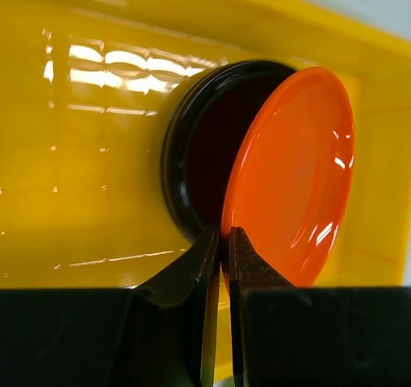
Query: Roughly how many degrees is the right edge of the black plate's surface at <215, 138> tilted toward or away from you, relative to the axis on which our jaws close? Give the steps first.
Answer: Normal (right, down, forward): x=0.46, y=0.18, z=-0.87
Line between the fingertips: x=0.99, y=-0.01, z=-0.10
Result: 33° away
